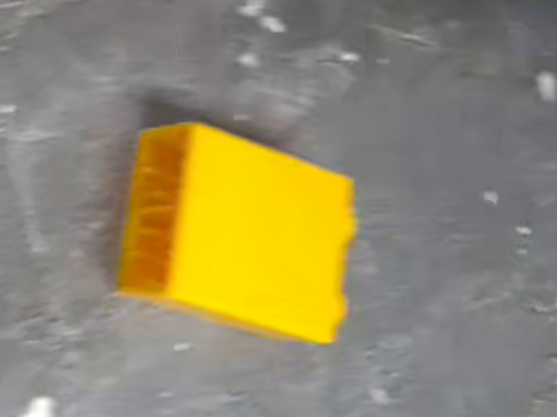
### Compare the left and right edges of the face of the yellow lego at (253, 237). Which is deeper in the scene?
The right edge

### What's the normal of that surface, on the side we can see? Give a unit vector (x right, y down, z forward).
x=0.72, y=-0.01, z=-0.69

